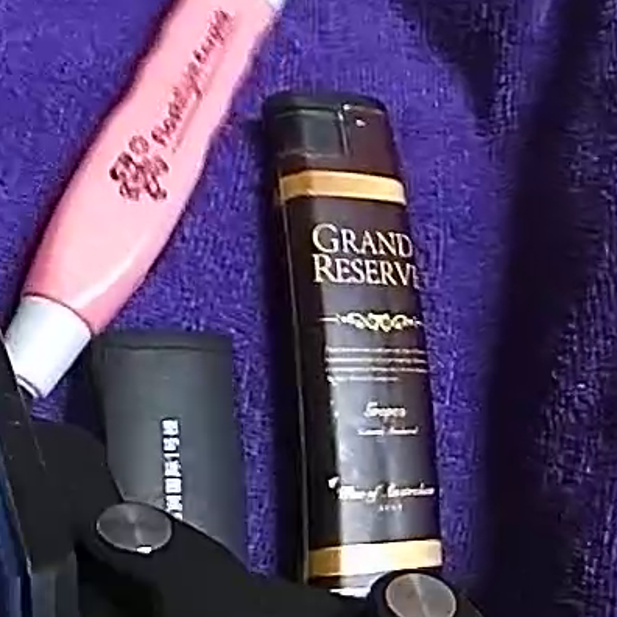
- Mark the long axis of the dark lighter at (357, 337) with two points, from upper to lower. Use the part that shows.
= (316, 87) and (375, 588)
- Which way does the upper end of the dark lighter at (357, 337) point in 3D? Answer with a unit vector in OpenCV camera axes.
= [-0.13, -0.94, 0.30]
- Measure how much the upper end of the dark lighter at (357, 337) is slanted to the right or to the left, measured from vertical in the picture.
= Left by 7°.
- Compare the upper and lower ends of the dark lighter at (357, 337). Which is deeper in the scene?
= Upper.
